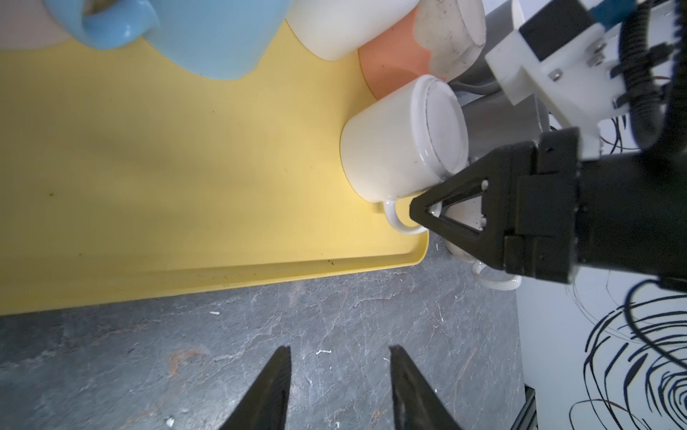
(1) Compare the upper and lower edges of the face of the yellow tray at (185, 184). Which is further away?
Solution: the upper edge
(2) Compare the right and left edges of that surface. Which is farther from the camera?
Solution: the right edge
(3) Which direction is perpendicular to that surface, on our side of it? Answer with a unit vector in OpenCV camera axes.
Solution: x=0.66, y=-0.11, z=-0.75
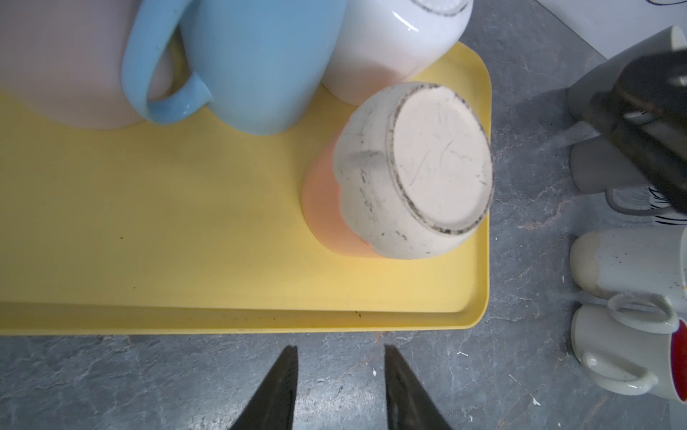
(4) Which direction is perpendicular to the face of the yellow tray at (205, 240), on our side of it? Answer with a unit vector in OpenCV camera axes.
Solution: x=0.43, y=-0.12, z=-0.90
